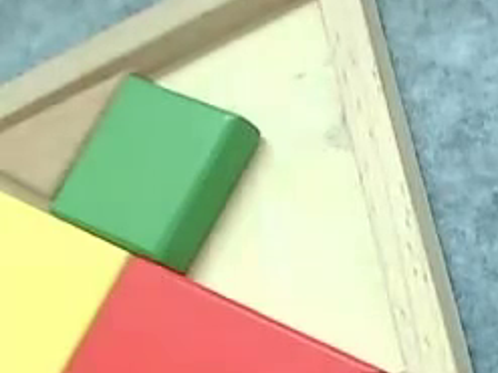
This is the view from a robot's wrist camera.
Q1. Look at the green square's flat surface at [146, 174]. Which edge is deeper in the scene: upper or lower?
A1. The upper edge

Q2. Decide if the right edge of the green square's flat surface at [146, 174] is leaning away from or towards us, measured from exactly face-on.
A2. Towards

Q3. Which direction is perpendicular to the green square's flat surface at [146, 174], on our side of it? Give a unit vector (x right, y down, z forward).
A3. [-0.58, -0.43, -0.69]

